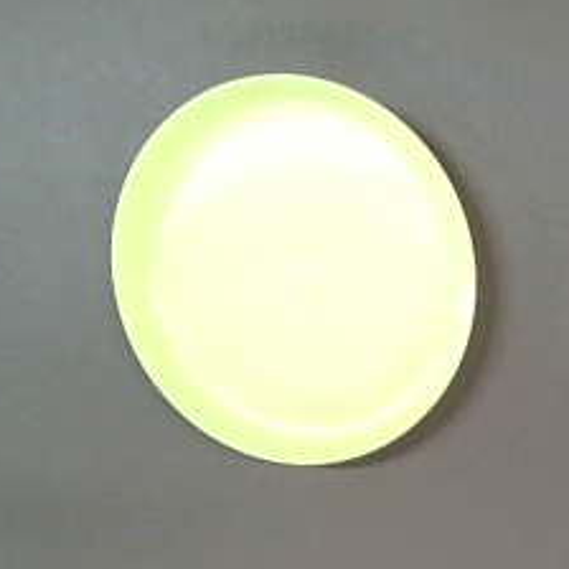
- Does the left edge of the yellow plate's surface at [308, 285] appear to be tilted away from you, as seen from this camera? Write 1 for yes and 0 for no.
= 1
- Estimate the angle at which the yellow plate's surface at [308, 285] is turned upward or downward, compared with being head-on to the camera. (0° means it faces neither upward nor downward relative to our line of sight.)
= 0°
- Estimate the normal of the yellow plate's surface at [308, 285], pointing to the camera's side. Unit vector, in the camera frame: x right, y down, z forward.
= (-0.35, 0.01, -0.94)
